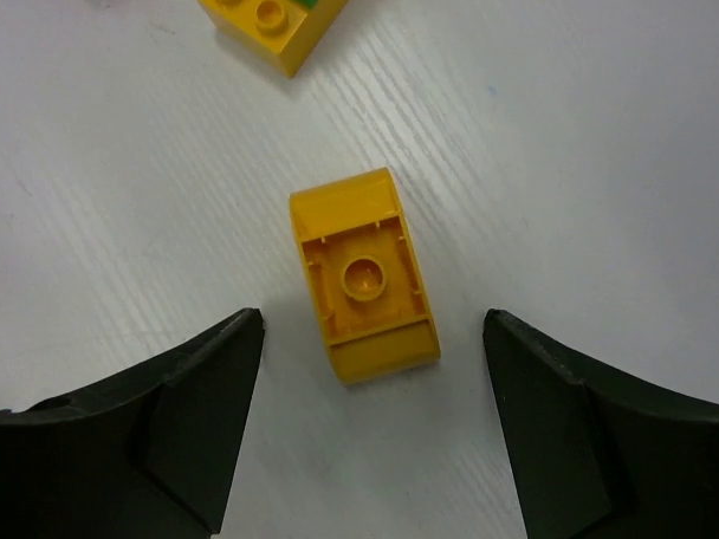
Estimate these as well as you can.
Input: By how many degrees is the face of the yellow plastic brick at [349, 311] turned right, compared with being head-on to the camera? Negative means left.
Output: -7
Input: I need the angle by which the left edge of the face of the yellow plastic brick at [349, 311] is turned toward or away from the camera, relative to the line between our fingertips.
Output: 3° away
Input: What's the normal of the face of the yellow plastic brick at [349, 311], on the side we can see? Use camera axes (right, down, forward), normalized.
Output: [-0.10, 0.06, -0.99]
